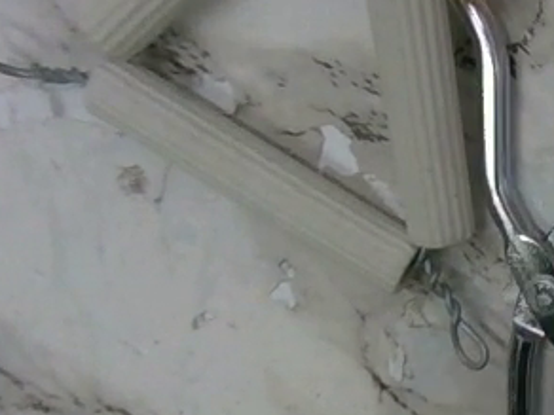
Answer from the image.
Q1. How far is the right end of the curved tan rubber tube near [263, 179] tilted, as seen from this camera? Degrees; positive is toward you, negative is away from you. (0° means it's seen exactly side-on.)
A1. 25

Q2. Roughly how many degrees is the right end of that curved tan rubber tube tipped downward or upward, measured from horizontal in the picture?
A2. 31° down

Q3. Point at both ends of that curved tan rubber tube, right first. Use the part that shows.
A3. [408, 267] and [90, 75]

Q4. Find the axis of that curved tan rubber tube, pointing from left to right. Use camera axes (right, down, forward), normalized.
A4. [0.80, 0.47, -0.38]

